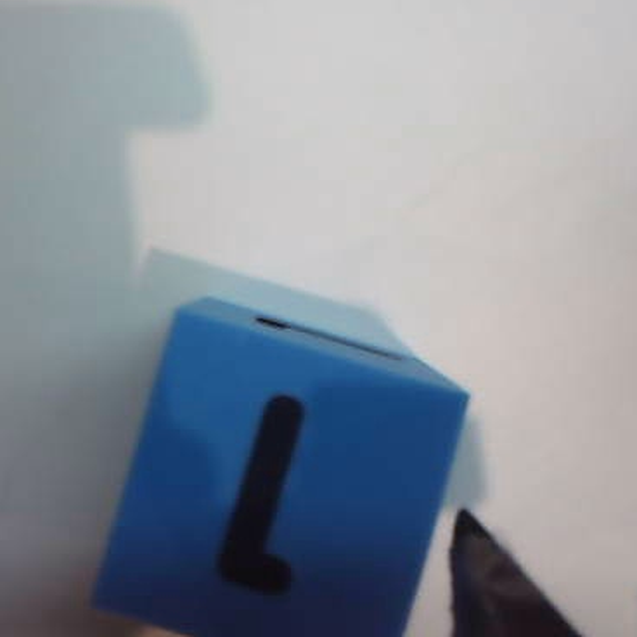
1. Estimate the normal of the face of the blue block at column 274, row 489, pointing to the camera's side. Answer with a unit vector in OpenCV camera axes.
x=0.03, y=0.07, z=-1.00
